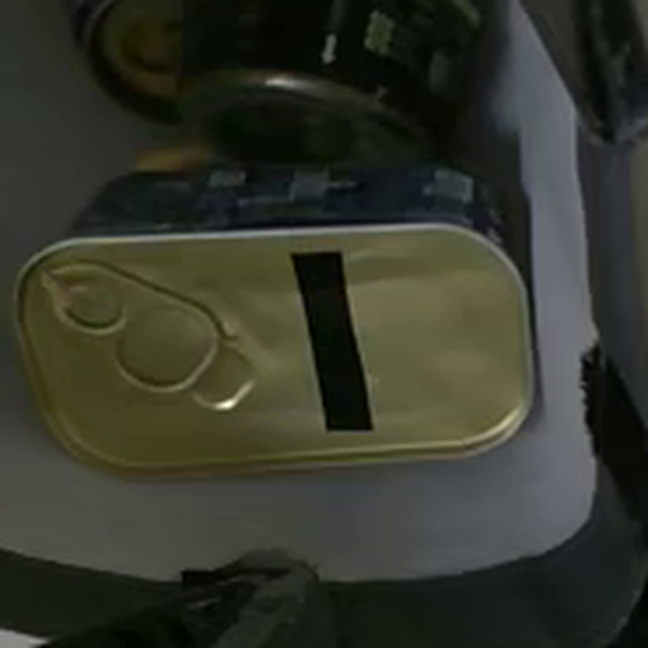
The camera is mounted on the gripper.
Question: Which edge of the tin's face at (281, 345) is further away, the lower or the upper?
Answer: Lower

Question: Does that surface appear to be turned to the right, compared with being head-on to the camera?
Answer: No

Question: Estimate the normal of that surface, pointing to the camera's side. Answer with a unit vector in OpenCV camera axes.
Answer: x=-0.13, y=0.39, z=-0.91

